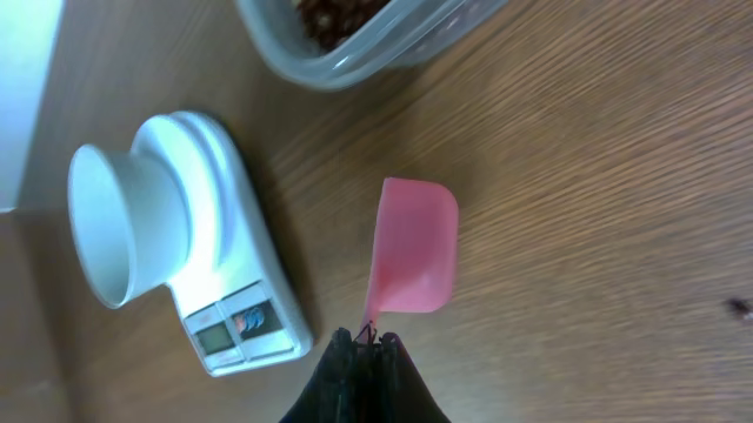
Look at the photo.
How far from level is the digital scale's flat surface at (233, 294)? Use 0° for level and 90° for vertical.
8°
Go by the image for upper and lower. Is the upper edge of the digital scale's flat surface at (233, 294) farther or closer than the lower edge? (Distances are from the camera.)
closer
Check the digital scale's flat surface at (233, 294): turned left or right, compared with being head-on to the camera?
left
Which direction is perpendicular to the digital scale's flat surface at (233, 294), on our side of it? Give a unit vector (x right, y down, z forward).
[-0.55, 0.26, -0.79]
